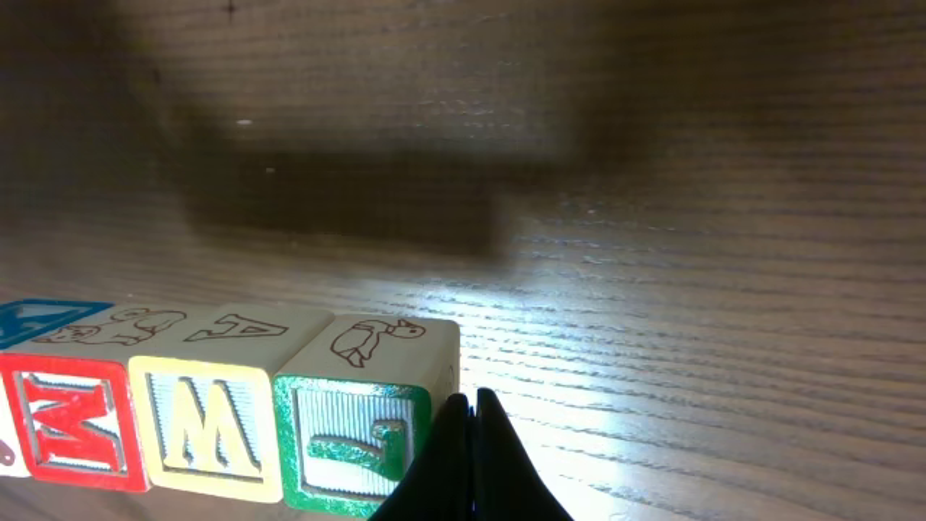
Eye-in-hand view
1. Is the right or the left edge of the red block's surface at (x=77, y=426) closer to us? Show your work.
Normal (right, down, forward): [-0.14, 0.20, -0.97]
Result: right
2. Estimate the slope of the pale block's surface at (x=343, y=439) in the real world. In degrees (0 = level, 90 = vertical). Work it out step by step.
Normal (right, down, forward): [-0.16, 0.22, -0.96]
Up: [-0.25, 0.24, -0.94]
Result: 6 deg
